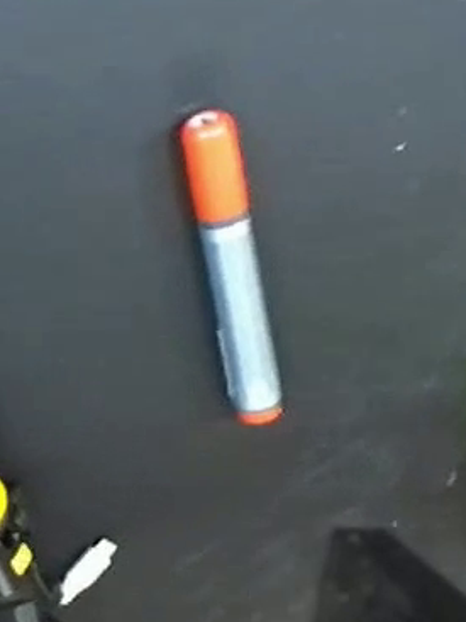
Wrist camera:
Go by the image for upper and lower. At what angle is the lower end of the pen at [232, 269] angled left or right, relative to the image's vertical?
10 degrees right
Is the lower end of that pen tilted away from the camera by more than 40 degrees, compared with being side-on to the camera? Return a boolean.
false
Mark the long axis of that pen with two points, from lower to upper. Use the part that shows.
[259, 425] and [204, 110]
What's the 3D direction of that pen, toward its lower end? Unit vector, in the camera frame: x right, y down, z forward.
(0.15, 0.84, 0.53)
